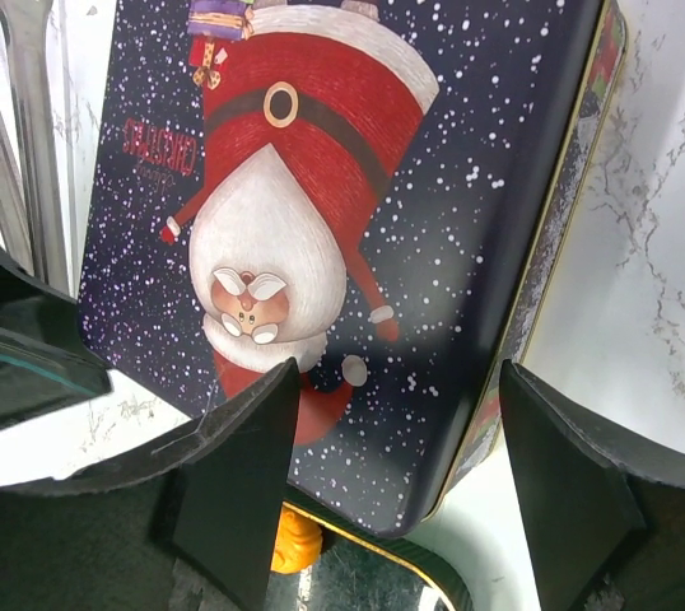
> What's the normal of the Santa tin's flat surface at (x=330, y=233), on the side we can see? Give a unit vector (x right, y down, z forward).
[-0.56, 0.10, -0.82]
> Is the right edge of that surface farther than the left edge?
No.
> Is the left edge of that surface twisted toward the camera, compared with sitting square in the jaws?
No.
